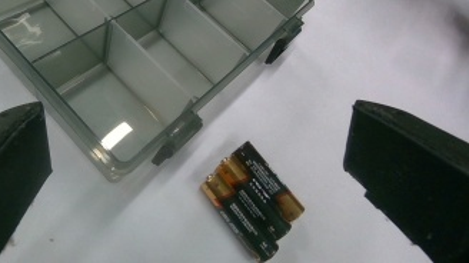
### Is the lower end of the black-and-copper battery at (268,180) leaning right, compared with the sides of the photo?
yes

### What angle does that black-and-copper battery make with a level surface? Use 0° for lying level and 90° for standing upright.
1 degree

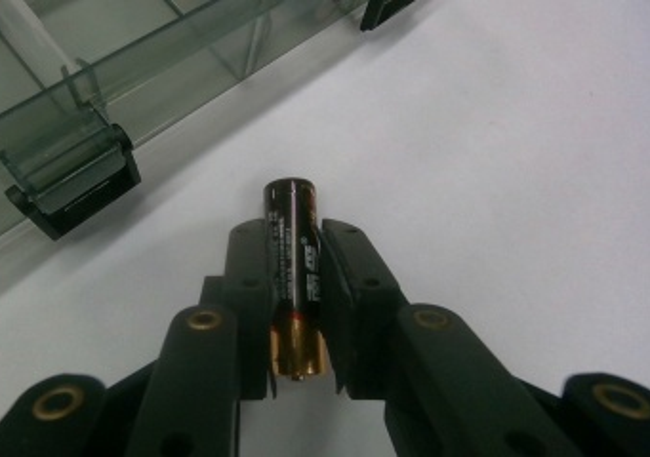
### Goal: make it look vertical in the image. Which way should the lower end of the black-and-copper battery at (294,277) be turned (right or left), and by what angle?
turn it 2 degrees left

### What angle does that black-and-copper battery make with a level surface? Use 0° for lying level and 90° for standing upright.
4 degrees

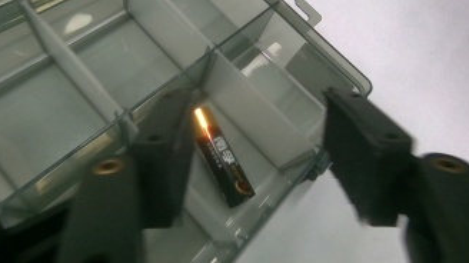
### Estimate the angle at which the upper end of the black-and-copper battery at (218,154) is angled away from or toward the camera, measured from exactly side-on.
4 degrees away

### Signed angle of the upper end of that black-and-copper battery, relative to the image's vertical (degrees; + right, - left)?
-27

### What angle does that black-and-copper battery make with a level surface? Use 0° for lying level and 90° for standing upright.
1 degree

